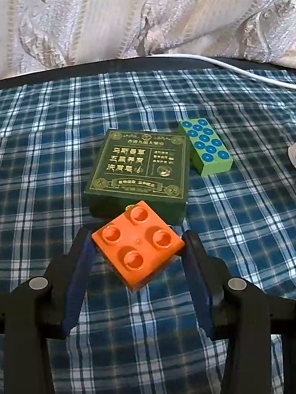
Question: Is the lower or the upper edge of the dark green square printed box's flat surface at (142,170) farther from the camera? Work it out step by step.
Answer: Normal (right, down, forward): [-0.01, -0.59, -0.81]
Result: Upper

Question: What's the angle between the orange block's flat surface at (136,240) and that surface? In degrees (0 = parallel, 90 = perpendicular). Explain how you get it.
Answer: Normal (right, down, forward): [-0.01, -0.55, -0.84]
Other normal: [-0.01, -0.59, -0.81]
Result: 3°

